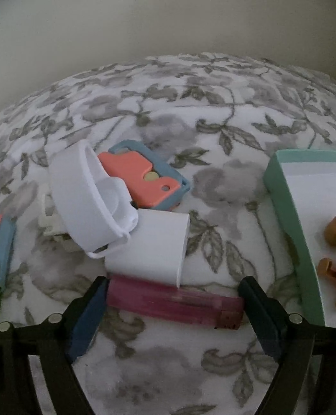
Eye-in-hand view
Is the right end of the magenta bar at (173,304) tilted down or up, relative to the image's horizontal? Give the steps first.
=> Ends: right (242,316); left (105,286)
Result: Down.
